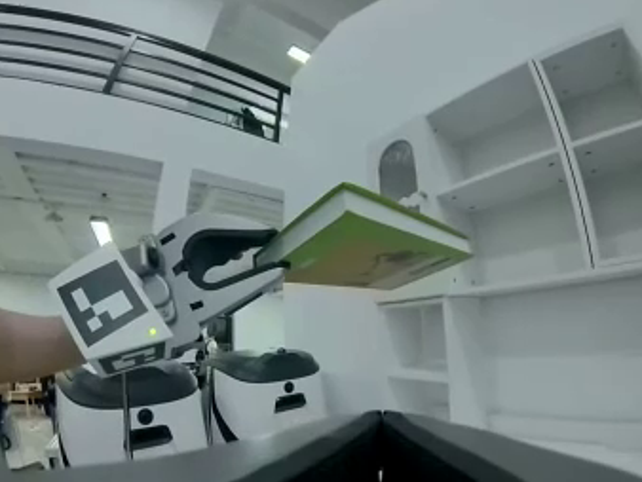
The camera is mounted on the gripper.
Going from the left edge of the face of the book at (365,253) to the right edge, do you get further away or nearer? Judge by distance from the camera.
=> further away
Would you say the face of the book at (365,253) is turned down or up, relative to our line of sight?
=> down
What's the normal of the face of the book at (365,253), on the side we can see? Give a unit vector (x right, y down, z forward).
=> x=0.13, y=0.89, z=-0.44
